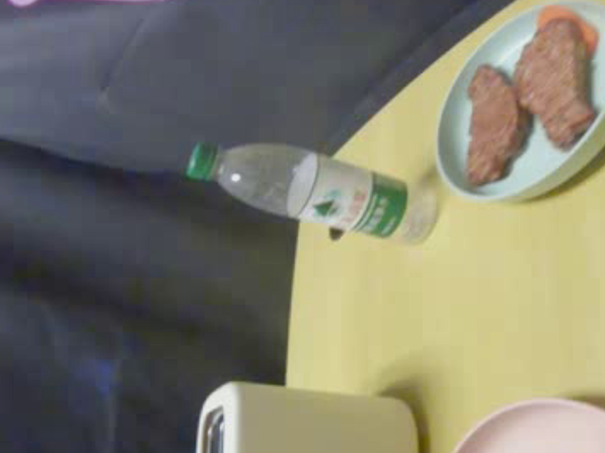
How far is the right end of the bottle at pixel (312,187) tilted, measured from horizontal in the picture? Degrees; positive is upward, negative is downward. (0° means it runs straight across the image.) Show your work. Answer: Ends: right (433,223); left (190,158)
Result: -15
